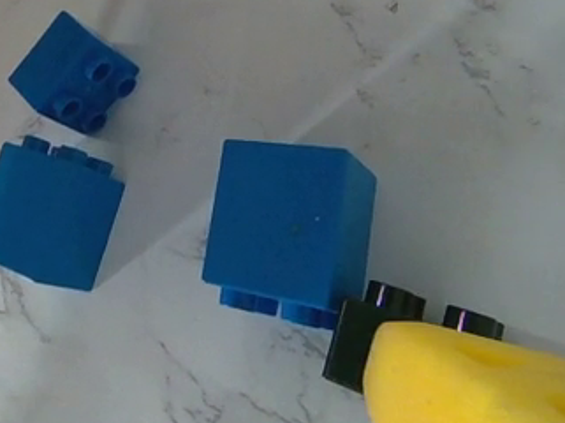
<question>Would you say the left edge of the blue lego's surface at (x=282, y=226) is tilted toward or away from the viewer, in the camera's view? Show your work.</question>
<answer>Normal (right, down, forward): [-0.29, -0.18, -0.94]
Result: Away.</answer>
